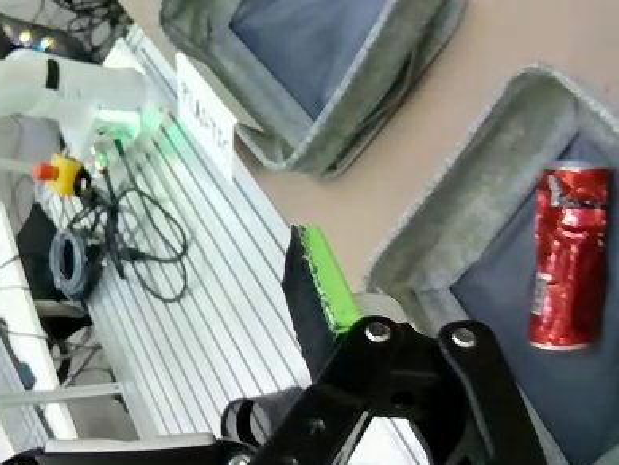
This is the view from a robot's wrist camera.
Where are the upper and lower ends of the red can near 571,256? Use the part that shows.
573,162 and 561,350
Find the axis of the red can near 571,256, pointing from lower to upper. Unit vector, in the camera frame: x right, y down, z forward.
x=0.08, y=-1.00, z=0.04
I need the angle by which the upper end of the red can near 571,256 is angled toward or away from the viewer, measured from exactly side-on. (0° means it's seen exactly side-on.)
1° away
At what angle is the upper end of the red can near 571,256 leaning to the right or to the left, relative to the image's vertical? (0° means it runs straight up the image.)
4° right
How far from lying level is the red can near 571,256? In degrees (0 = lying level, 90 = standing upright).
3°
